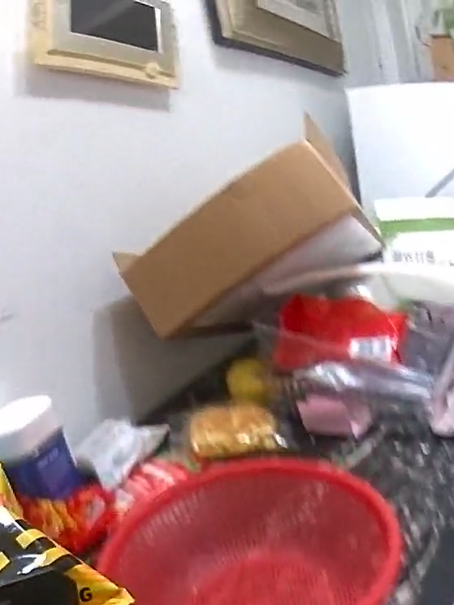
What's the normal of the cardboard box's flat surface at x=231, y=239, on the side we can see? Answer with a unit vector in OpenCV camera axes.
(-0.35, 0.05, -0.94)
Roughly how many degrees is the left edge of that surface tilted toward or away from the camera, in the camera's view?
20° away.
